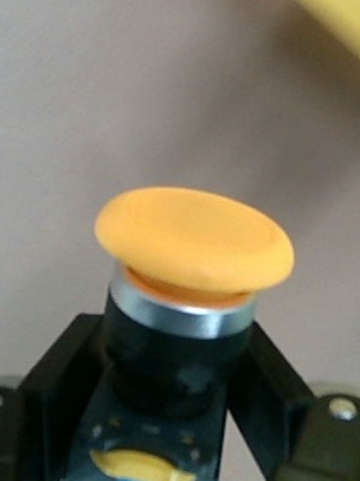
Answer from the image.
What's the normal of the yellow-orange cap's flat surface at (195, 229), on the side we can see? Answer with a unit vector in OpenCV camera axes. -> x=0.15, y=-0.87, z=-0.47
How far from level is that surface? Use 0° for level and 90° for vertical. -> 87°.
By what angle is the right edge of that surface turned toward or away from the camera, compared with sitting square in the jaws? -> 10° away from the camera.
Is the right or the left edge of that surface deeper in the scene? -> The right edge.
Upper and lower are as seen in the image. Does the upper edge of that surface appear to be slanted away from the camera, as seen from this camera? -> Yes.
